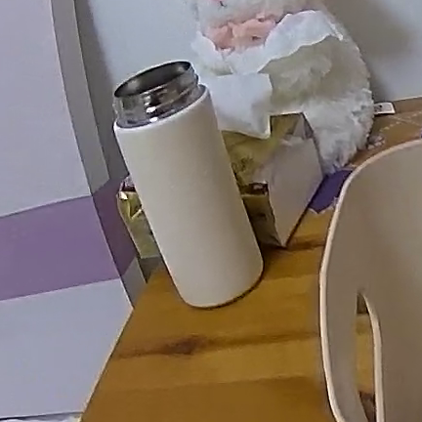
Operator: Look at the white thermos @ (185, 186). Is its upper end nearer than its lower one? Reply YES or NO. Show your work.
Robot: Ends: upper (149, 68); lower (228, 303)
Axis, lower to upper (right, down, forward): (-0.32, -0.84, -0.44)
Result: YES
